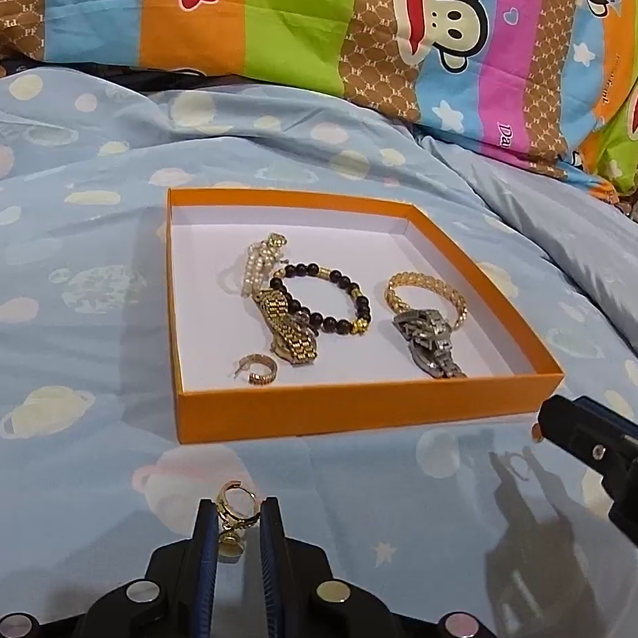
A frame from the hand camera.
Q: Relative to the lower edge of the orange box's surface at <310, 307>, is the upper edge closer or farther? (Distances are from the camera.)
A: Farther.
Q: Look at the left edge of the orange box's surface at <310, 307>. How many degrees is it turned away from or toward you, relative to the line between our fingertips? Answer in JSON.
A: {"direction": "toward", "degrees": 4}
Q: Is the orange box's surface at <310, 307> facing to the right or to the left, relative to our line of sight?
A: Right.
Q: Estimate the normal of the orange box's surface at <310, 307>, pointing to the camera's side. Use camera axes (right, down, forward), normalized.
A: [0.21, -0.78, -0.59]
